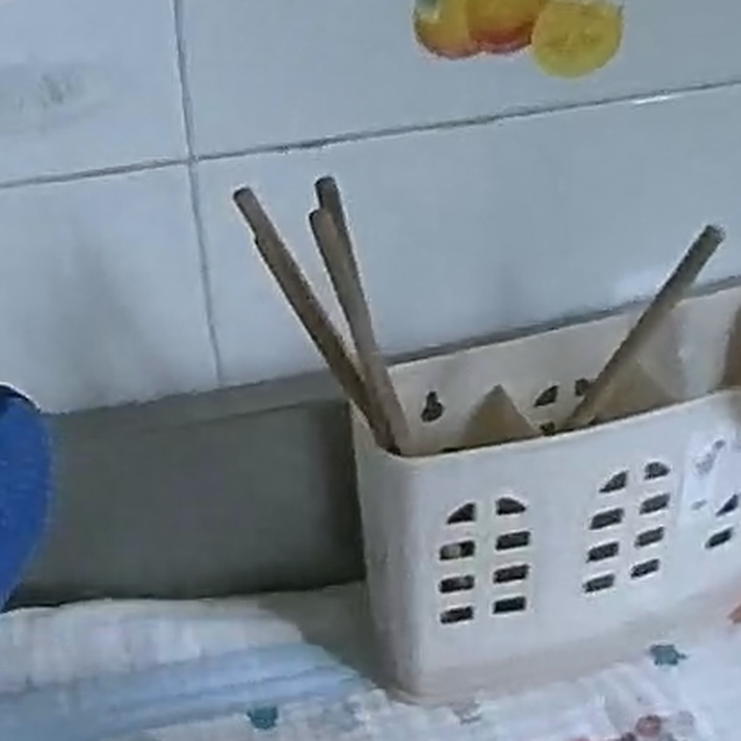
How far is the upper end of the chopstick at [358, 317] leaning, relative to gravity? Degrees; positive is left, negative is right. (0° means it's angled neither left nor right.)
10
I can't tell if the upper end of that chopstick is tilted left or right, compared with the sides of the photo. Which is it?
Left
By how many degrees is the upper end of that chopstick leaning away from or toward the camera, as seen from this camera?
38° toward
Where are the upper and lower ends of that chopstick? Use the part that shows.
[316, 179] and [402, 455]
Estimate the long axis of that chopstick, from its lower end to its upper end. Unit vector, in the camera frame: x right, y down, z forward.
[-0.23, -0.73, -0.64]
